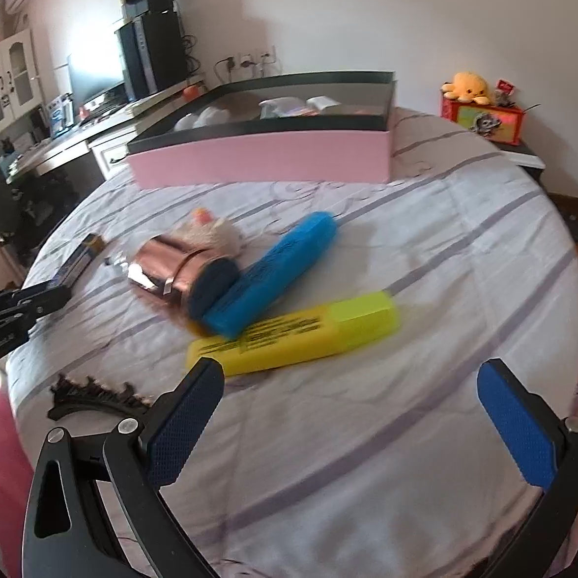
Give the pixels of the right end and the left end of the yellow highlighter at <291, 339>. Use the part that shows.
<397, 309> and <186, 365>
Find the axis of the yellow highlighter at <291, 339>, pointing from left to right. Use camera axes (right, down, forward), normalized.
x=0.96, y=-0.26, z=-0.10
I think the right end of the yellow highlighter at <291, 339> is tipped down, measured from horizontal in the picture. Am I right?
no
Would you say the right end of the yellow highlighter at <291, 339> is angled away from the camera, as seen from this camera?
no
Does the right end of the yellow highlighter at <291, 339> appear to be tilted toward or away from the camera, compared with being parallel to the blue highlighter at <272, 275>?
toward the camera
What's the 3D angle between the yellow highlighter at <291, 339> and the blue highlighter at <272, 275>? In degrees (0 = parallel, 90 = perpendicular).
48°
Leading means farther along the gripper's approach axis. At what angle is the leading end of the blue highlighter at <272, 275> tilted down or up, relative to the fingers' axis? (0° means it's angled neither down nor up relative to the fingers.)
28° up
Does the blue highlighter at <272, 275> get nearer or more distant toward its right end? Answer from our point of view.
more distant
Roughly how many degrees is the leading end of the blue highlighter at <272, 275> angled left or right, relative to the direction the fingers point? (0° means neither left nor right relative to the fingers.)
31° right
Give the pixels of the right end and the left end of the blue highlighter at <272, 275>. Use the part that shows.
<333, 217> and <214, 335>
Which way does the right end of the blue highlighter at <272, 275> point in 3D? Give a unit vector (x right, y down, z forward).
x=0.58, y=-0.63, z=0.52
